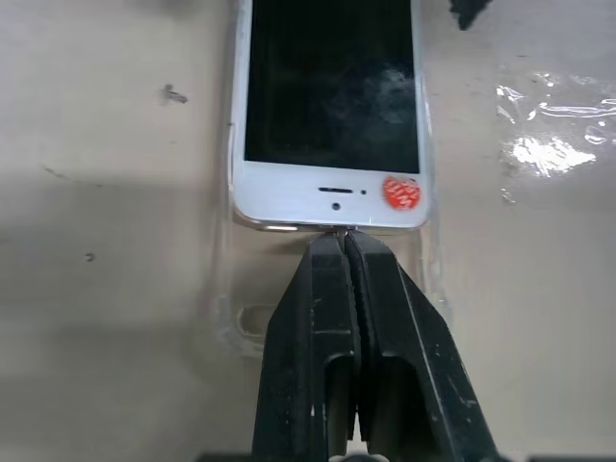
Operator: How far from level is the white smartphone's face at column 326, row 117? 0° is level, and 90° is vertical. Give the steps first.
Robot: Normal (right, down, forward): x=0.17, y=-0.27, z=-0.95
Up: x=0.17, y=-0.31, z=-0.93
Result: 3 degrees
